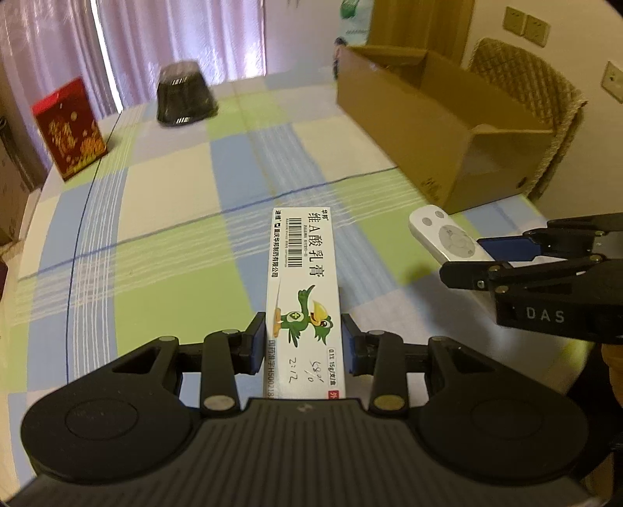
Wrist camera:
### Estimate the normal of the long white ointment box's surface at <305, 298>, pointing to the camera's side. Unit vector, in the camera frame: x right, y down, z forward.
[0.02, -0.58, -0.82]

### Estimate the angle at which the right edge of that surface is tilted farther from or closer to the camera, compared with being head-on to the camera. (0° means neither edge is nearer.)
0 degrees

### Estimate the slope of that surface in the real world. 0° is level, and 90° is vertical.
1 degree

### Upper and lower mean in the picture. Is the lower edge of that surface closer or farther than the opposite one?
closer

